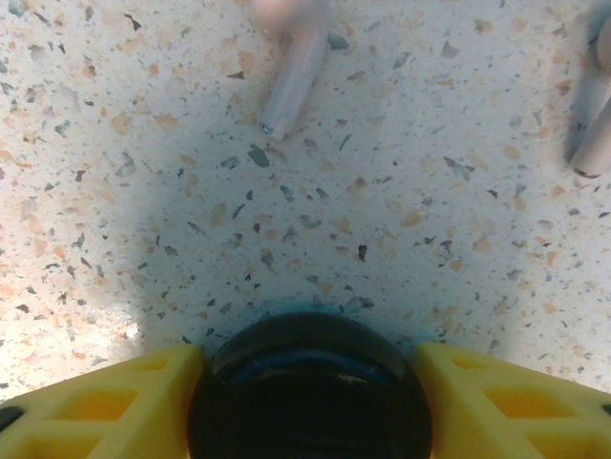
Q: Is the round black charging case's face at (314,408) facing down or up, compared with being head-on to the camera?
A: down
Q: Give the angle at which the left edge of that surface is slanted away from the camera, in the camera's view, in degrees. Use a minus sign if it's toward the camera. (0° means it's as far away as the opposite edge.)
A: 1
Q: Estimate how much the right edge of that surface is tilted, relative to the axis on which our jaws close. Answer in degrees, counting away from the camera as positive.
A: -2
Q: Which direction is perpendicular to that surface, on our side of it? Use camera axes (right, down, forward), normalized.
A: x=-0.03, y=0.18, z=-0.98
